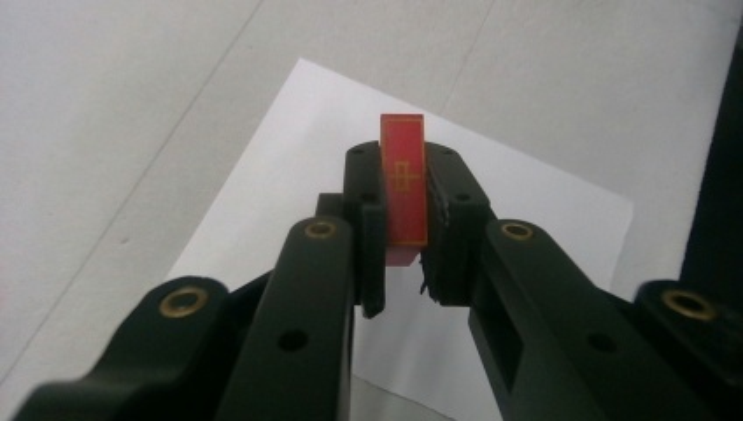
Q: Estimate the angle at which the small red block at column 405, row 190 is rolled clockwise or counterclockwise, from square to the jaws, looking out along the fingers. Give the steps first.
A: Ends: upper column 400, row 113; lower column 410, row 265
Axis, lower to upper (right, down, forward): x=-0.04, y=-0.98, z=0.21
Fingers: x=0.00, y=-0.30, z=0.95
Result: 3° CCW
